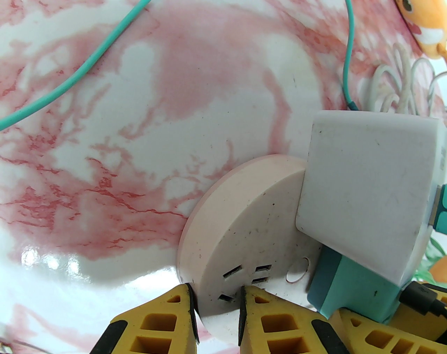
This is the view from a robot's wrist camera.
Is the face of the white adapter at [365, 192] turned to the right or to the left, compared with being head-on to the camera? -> Left.
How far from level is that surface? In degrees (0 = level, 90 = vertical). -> 87 degrees.
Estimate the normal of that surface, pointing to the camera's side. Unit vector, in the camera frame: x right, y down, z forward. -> [-0.87, 0.04, -0.50]
